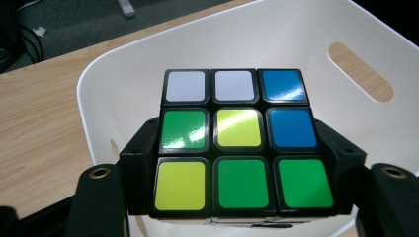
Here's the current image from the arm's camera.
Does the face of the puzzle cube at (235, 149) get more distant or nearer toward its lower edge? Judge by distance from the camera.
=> nearer
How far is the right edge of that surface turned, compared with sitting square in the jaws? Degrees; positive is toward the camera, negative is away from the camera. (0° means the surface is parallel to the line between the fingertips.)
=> 0
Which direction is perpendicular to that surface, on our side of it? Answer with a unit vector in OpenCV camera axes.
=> x=-0.01, y=-0.51, z=-0.86
